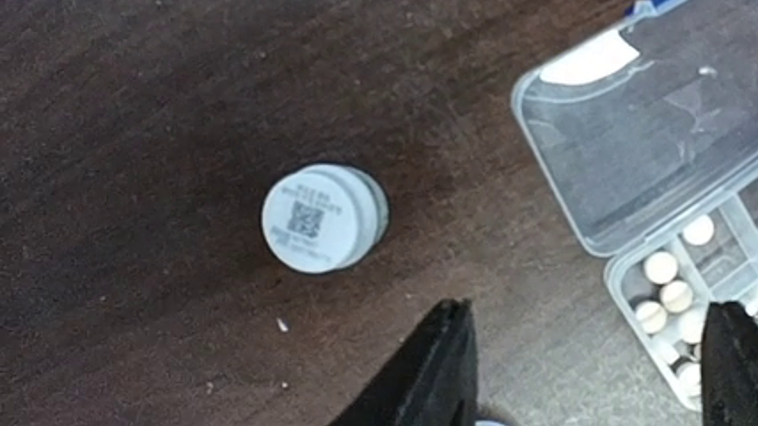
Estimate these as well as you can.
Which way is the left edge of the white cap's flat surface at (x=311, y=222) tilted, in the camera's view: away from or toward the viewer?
away

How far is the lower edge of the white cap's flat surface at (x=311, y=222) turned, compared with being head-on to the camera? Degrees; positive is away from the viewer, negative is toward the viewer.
5

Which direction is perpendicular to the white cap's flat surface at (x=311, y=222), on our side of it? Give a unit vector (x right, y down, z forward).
(-0.11, 0.08, -0.99)

